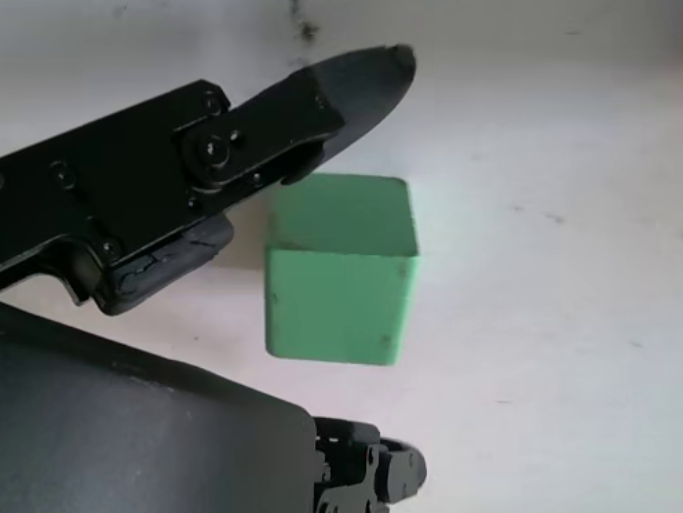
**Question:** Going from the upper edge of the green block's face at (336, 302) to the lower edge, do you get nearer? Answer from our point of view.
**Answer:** No

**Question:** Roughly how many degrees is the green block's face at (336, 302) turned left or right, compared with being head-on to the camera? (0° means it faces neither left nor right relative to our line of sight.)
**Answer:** 2° left

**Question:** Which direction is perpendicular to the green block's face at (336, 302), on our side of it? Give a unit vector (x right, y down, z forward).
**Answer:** (-0.02, 0.59, -0.81)

